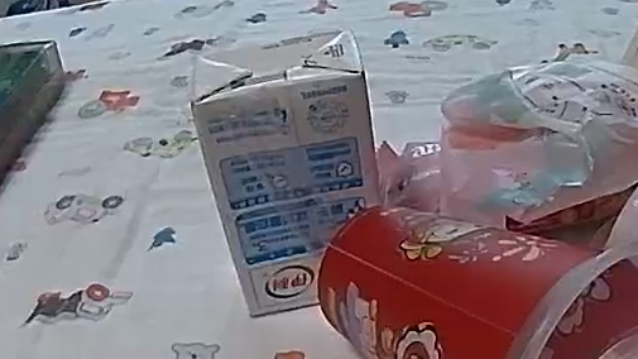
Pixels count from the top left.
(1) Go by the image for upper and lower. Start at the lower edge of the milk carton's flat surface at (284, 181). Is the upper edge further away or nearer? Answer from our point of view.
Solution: Nearer.
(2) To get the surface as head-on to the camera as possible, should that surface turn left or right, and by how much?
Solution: Turn it left by 5°.
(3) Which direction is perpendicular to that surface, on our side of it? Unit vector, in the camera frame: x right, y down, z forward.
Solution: x=0.11, y=0.56, z=-0.82
